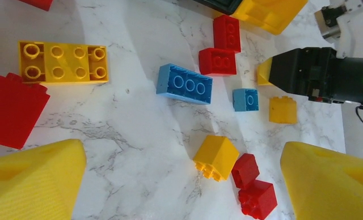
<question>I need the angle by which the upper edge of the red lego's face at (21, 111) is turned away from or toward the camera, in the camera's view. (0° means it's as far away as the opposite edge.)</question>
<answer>0 degrees</answer>
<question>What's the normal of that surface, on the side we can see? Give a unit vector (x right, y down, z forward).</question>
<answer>x=0.60, y=-0.02, z=-0.80</answer>
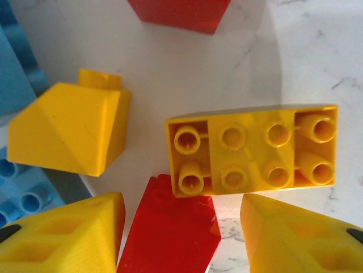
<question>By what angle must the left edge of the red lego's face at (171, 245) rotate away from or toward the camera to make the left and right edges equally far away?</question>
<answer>Turn it 5 degrees toward the camera</answer>
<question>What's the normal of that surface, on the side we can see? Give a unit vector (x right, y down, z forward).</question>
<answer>x=-0.03, y=0.16, z=-0.99</answer>
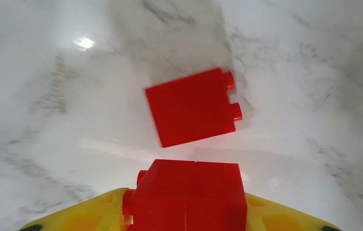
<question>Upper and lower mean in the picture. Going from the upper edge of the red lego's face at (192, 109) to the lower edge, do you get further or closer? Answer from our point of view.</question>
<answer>Further</answer>
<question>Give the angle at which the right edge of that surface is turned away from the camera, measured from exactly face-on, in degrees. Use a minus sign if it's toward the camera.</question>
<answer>-7</answer>
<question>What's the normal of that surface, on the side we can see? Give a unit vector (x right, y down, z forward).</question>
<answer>x=-0.16, y=0.21, z=-0.96</answer>
